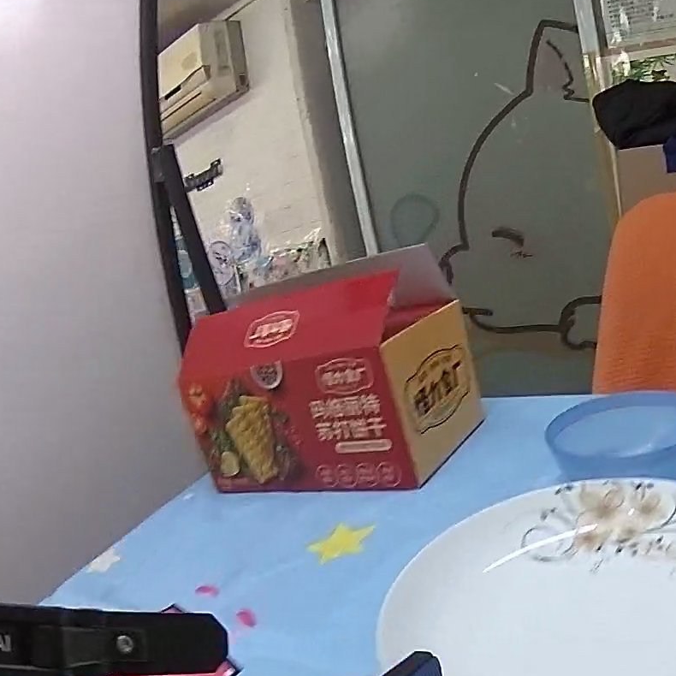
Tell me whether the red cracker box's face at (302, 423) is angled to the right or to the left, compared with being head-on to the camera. To the left
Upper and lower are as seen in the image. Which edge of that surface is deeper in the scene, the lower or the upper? The lower edge
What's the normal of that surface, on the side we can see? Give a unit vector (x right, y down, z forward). x=-0.57, y=0.28, z=-0.77
